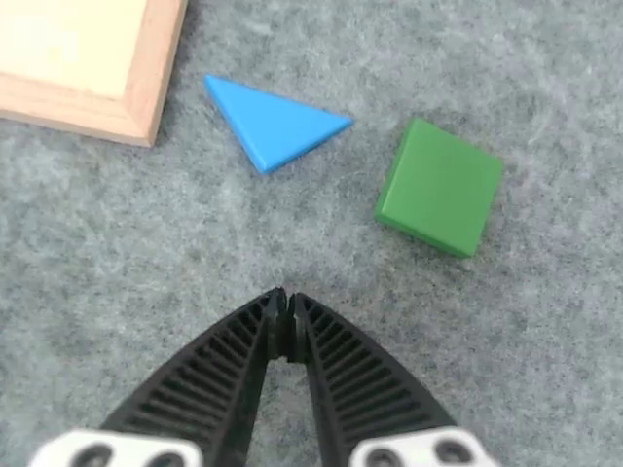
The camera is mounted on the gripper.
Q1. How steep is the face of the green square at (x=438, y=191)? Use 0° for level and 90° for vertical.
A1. 0 degrees

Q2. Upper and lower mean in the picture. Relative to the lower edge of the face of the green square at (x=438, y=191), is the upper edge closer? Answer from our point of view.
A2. No

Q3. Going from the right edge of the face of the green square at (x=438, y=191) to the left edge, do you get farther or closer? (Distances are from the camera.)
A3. Closer

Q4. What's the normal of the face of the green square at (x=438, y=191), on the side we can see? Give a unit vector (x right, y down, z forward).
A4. x=0.18, y=-0.11, z=-0.98

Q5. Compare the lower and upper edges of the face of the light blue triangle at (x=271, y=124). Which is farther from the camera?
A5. The upper edge

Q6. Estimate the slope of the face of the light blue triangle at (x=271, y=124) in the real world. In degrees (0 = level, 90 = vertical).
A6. 2 degrees

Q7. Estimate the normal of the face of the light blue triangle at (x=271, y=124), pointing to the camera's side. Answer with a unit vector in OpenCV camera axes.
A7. x=0.20, y=-0.13, z=-0.97

